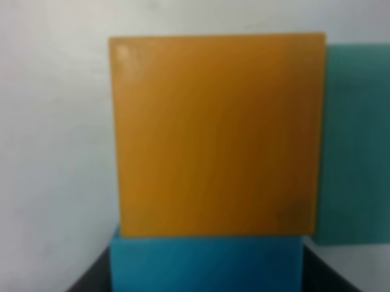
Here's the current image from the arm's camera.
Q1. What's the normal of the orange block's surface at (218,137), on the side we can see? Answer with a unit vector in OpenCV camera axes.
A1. x=0.04, y=0.20, z=-0.98

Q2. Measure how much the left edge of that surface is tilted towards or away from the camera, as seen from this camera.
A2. towards by 6 deg

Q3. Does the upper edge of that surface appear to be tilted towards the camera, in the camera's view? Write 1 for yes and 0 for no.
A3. 1

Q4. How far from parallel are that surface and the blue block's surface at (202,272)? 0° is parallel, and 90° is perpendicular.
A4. 2 deg

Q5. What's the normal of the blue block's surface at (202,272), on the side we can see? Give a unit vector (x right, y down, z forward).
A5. x=0.02, y=0.16, z=-0.99

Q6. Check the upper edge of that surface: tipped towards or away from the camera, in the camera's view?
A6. towards

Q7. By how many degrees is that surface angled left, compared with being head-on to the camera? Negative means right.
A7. -2

